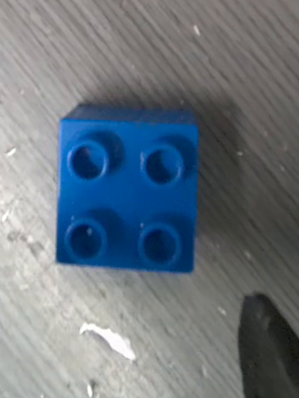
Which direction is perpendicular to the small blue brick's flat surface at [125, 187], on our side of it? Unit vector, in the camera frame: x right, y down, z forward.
x=-0.05, y=0.32, z=-0.95
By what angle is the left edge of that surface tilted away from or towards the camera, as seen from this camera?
Away by 6 degrees.
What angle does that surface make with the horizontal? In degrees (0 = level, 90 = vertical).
1 degree.
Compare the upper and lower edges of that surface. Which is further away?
Lower.
